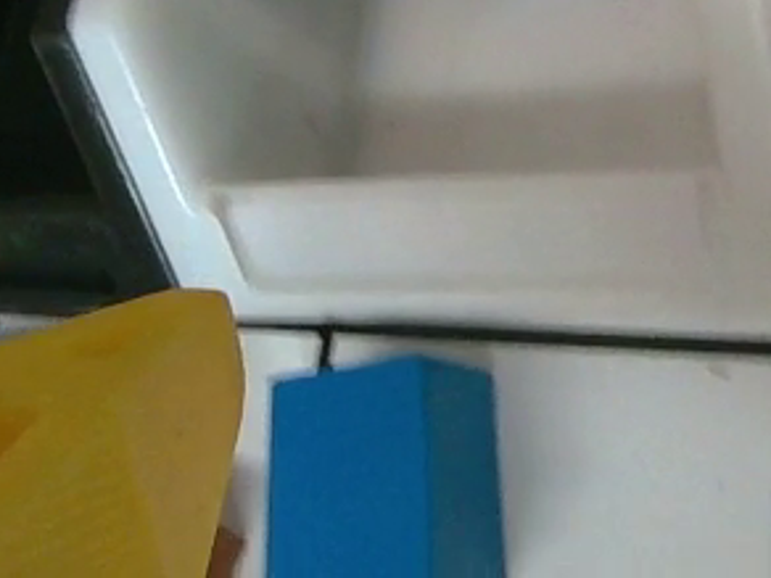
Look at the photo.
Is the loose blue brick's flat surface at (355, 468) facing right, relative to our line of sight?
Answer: no
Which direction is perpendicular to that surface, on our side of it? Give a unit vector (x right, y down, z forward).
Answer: (-0.48, -0.17, -0.86)
